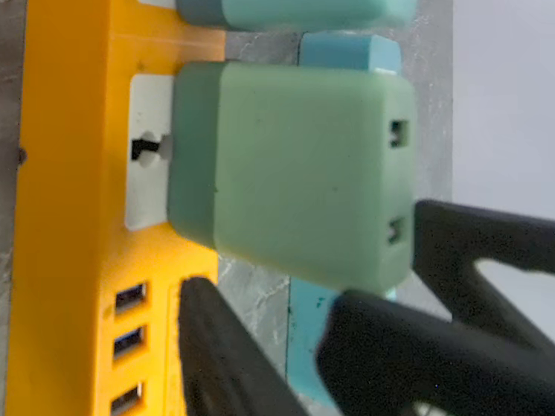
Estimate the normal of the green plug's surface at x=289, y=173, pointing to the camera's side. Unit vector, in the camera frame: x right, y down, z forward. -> [-0.42, 0.14, -0.89]
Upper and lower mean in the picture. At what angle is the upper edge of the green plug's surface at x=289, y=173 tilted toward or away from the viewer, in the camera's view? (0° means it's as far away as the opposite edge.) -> Toward the viewer by 6°
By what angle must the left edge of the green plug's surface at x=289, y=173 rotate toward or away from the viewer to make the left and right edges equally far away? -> Turn it toward the viewer by 24°
